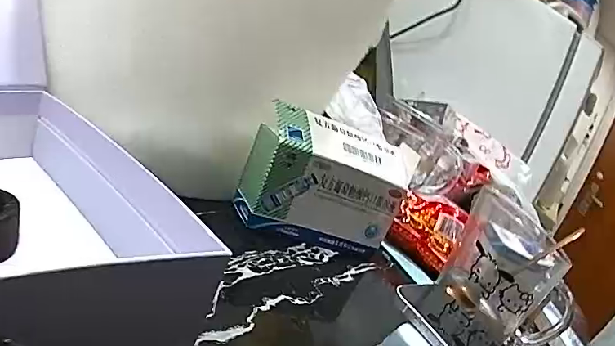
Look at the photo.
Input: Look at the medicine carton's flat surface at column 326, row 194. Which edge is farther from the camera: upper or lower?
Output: The lower edge.
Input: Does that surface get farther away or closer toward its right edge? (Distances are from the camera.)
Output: Farther away.
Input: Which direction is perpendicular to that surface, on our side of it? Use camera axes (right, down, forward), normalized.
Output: x=0.37, y=0.42, z=-0.83
